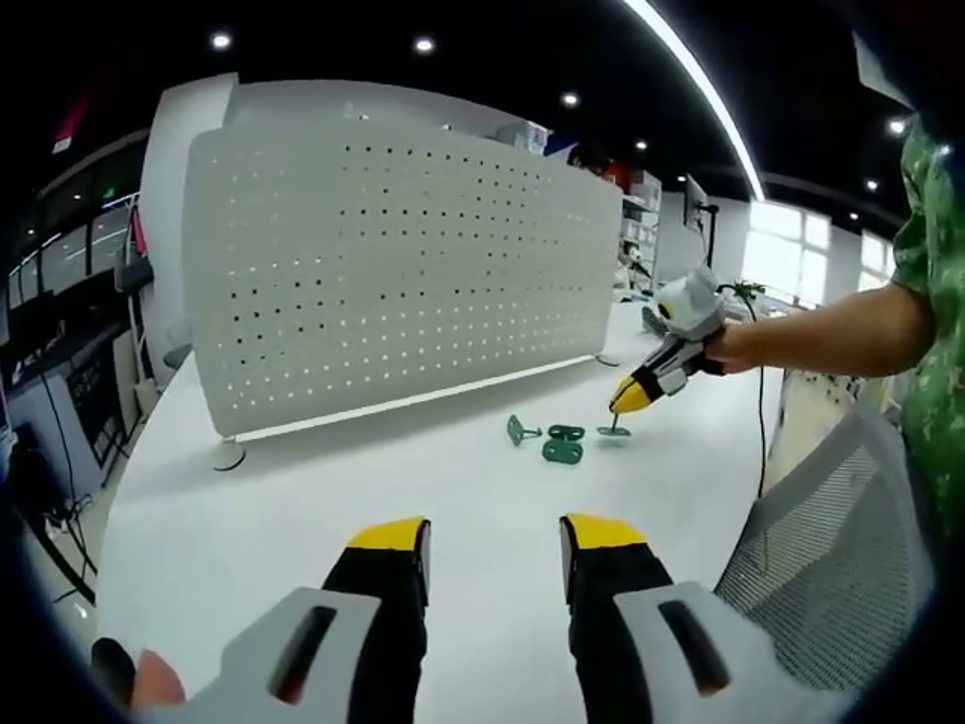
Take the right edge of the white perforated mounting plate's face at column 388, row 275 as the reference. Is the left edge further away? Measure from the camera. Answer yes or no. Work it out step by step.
Normal (right, down, forward): [0.55, 0.33, -0.76]
Result: no
